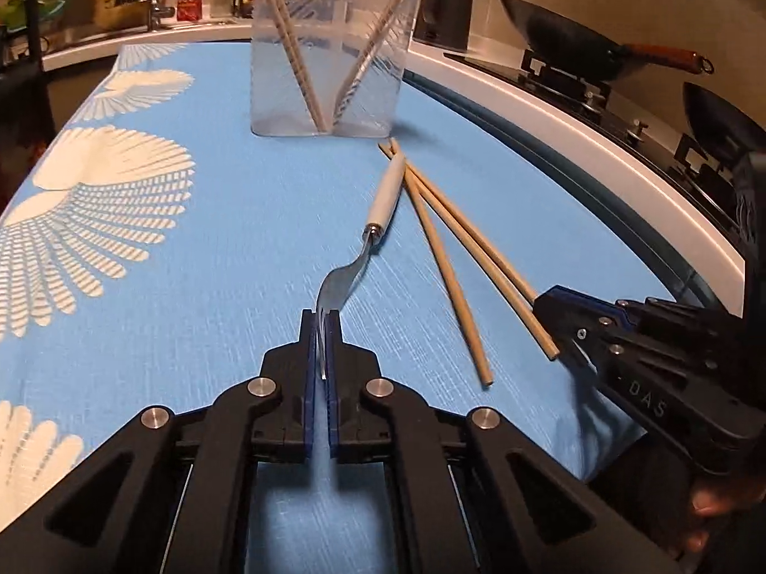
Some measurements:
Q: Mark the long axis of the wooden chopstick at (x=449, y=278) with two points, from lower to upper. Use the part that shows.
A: (x=488, y=386) and (x=403, y=172)
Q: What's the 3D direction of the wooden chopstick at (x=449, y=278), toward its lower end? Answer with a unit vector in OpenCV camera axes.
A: x=0.16, y=0.74, z=-0.66
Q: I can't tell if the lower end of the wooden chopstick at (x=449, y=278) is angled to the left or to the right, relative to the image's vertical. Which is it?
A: to the right
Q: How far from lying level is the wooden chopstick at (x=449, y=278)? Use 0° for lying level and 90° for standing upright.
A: 0 deg
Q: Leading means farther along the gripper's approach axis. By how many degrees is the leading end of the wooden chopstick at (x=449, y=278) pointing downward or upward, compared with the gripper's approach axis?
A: 24 deg upward
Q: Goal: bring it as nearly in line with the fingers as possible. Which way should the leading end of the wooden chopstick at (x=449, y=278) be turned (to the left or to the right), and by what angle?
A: turn it 2 deg to the right
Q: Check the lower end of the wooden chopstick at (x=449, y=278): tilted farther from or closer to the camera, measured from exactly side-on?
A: closer to the camera
